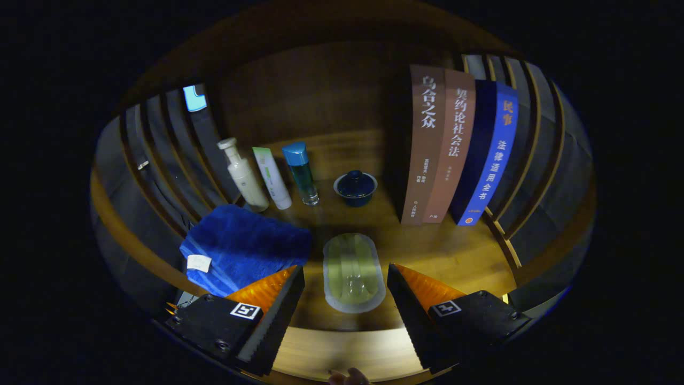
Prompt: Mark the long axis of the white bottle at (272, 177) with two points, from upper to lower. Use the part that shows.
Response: (260, 144) and (285, 208)

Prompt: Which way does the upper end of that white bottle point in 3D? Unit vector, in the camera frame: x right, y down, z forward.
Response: [-0.15, -0.84, -0.51]

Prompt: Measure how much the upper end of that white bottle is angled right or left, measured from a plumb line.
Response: 4 degrees right

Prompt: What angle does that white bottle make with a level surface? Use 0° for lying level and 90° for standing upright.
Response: 82 degrees

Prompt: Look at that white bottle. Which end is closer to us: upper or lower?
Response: Upper

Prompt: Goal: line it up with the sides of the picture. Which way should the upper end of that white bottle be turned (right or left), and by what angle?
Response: Turn it 22 degrees right

